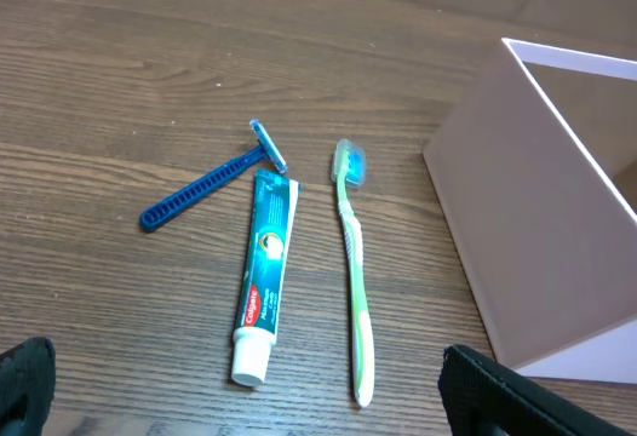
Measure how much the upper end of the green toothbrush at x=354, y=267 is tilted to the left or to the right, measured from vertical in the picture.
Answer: To the left by 6°
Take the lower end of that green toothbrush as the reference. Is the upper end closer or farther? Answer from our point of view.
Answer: Farther
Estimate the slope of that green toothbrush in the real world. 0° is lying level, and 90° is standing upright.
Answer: 0°
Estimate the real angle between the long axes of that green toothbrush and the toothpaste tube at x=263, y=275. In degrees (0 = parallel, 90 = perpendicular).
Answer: 5°
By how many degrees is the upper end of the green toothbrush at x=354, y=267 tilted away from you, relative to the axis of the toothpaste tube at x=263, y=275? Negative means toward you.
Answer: -4
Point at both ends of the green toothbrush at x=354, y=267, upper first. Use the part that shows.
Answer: x=341, y=139 and x=368, y=406
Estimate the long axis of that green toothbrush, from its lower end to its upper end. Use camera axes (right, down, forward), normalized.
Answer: x=-0.03, y=-0.78, z=0.62
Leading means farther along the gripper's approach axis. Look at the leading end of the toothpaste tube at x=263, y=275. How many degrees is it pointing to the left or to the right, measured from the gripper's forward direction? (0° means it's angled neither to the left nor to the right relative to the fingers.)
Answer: To the right by 8°
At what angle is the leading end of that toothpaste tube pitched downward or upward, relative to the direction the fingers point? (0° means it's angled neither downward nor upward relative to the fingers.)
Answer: Upward by 22°
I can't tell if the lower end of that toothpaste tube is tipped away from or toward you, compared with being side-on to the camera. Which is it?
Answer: Toward me
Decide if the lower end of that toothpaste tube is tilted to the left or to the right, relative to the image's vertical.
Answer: To the left
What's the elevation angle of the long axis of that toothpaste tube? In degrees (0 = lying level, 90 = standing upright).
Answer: 3°
